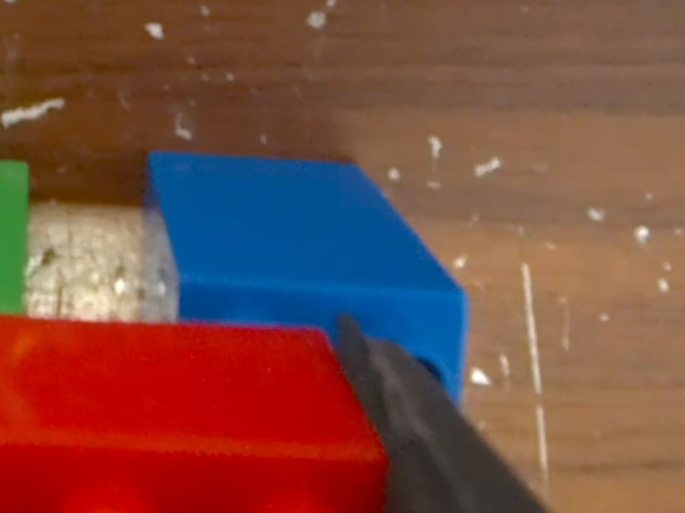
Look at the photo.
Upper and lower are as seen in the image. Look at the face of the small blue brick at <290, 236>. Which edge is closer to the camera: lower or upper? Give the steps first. Normal (right, down, forward): x=0.11, y=-0.89, z=-0.44
Result: Lower.
